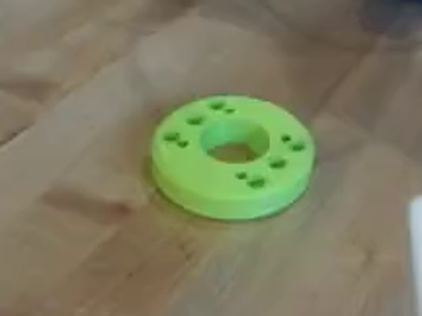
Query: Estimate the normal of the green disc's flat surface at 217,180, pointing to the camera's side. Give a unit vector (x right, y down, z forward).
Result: (0.02, -0.74, -0.67)
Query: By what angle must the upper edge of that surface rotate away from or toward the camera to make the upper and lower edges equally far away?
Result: turn it 46 deg toward the camera
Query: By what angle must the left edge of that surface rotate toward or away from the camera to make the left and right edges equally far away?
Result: turn it 2 deg away from the camera
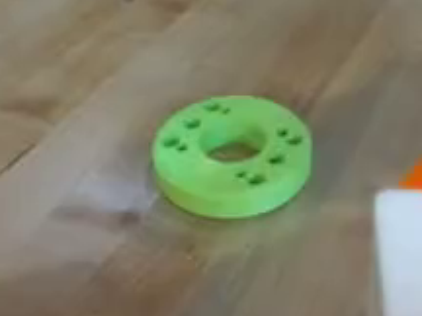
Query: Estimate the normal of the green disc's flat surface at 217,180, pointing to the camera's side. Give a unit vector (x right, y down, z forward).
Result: (-0.08, -0.74, -0.67)
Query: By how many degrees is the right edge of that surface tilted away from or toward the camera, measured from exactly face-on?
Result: 6 deg toward the camera
